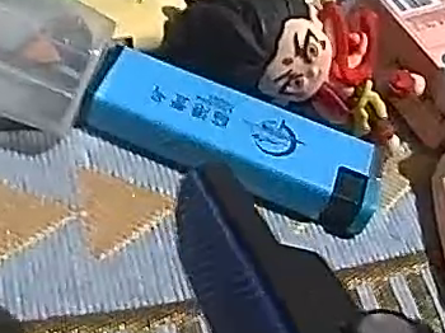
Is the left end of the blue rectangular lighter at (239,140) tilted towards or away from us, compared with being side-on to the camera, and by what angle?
Towards us by 1°.
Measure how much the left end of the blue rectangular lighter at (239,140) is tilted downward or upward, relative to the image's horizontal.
Upward by 23°.
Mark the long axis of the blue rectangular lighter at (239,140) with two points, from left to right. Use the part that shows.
(97,79) and (380,198)
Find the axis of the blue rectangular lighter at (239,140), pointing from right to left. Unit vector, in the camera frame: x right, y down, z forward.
(-0.92, -0.40, 0.00)
